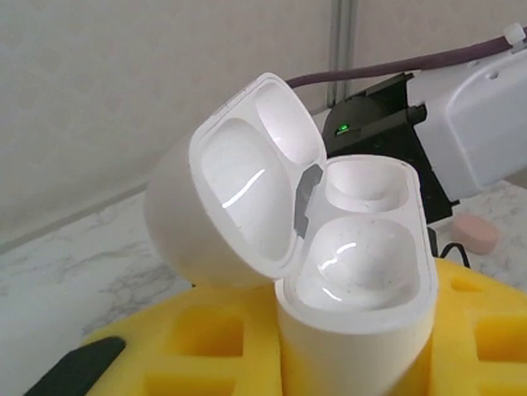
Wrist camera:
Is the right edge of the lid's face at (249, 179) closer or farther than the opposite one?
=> Farther
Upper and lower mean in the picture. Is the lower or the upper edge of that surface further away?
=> Upper
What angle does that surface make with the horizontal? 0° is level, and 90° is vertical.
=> 56°
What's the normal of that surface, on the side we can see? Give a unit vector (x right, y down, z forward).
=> x=0.81, y=-0.41, z=-0.42
